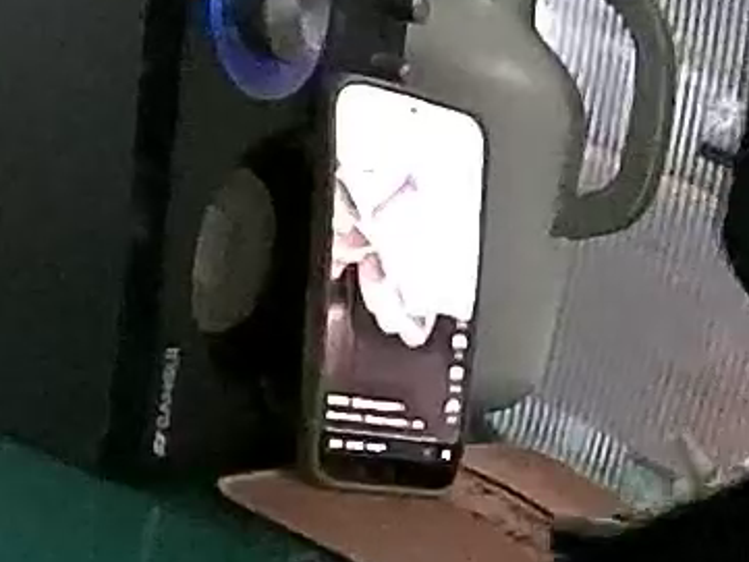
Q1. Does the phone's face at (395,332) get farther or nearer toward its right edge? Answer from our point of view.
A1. farther

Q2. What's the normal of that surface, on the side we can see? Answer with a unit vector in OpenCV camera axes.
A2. (0.68, 0.11, -0.72)

